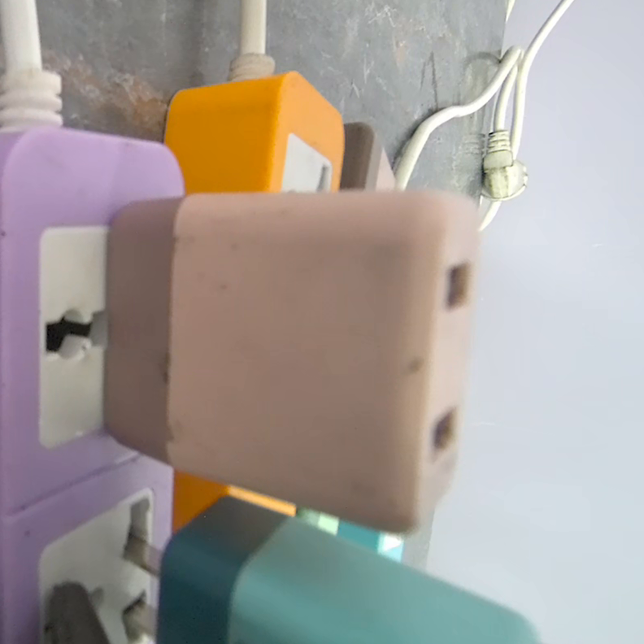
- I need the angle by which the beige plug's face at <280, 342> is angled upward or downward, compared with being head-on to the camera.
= downward by 7°
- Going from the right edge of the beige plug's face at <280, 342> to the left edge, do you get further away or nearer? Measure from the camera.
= further away
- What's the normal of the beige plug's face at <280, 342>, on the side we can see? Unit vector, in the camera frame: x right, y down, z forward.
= x=-0.23, y=0.09, z=-0.97
